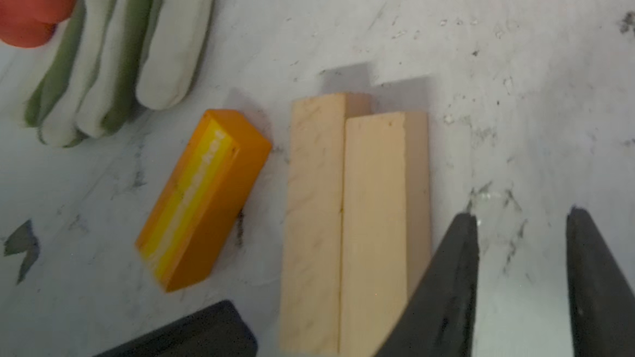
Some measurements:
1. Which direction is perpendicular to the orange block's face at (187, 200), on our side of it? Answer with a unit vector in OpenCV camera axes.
(-0.70, 0.08, -0.71)
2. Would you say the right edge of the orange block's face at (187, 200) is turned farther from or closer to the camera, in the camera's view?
Closer to the camera.
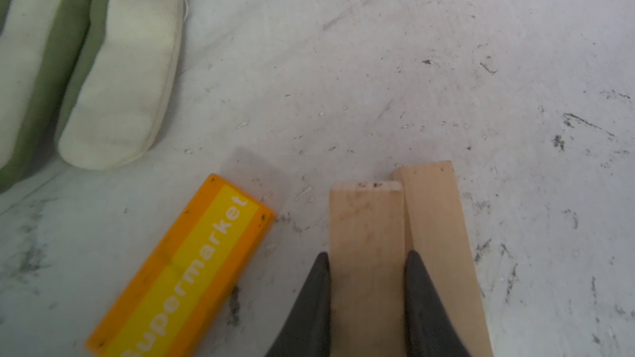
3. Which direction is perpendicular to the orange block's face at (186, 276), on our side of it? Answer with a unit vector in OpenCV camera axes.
(0.01, -0.08, -1.00)
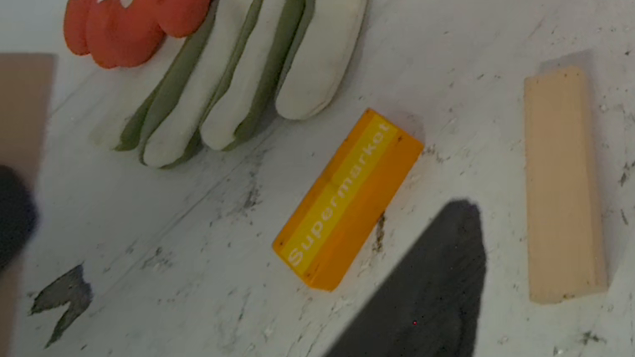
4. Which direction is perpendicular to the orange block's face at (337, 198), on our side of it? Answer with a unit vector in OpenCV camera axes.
(-0.61, -0.28, -0.74)
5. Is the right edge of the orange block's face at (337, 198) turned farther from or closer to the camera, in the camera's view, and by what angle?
Closer to the camera by 38 deg.
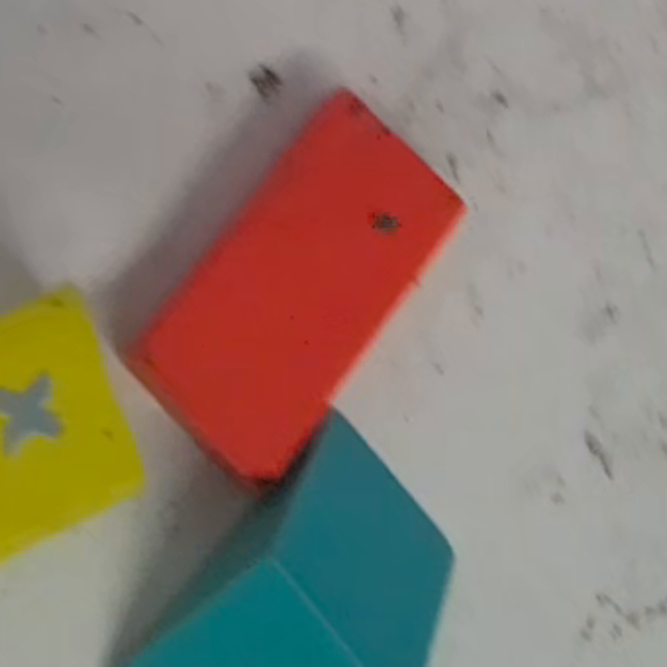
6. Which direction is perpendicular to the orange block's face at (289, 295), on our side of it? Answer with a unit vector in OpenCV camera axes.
(0.31, -0.05, -0.95)
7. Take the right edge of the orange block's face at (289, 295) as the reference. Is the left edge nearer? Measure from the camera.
Yes.
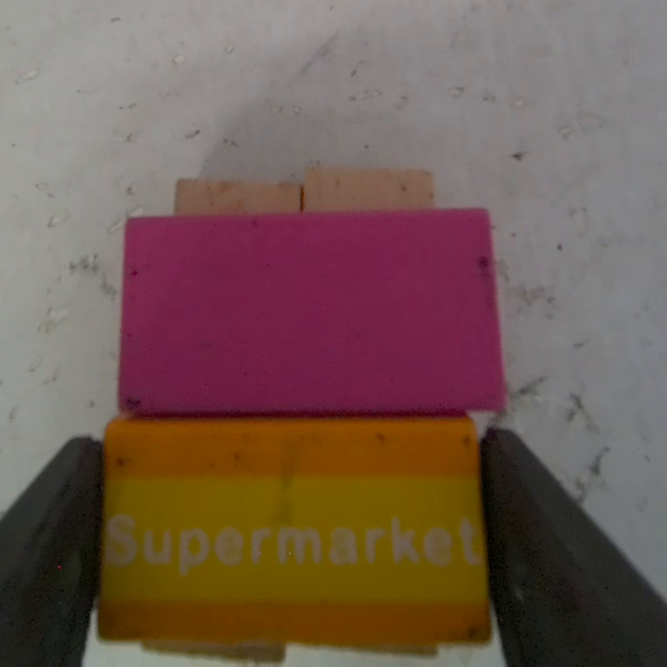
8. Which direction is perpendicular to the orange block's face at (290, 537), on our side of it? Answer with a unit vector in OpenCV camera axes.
(0.02, 0.07, -1.00)
